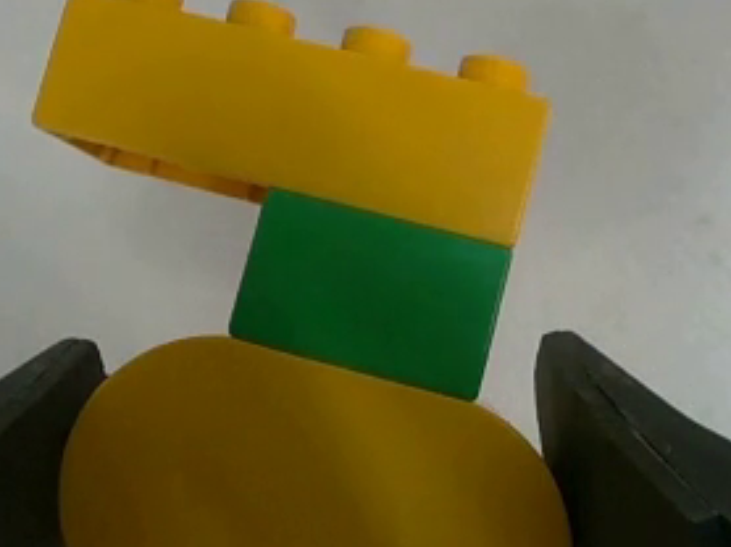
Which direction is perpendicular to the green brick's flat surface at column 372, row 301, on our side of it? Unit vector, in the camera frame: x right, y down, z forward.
[-0.15, -0.13, -0.98]
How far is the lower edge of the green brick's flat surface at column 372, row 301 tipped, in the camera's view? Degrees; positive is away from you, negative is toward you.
-6
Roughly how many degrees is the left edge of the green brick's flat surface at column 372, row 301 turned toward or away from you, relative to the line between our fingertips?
Away by 9°
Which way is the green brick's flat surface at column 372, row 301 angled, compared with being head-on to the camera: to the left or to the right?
Left
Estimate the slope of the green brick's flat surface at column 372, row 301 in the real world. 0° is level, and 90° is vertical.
4°
